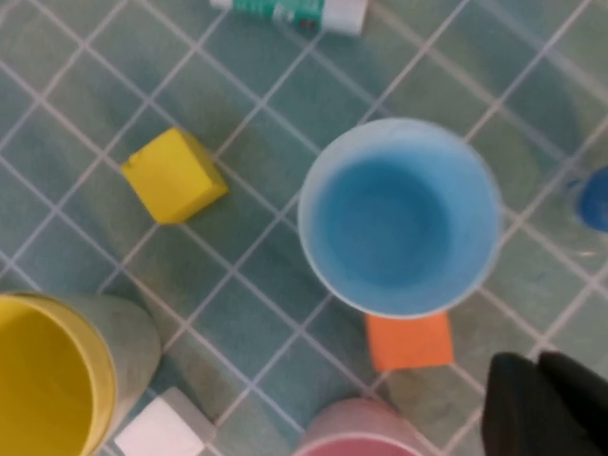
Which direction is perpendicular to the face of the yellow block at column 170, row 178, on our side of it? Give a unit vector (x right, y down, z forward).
(-0.07, -0.01, -1.00)
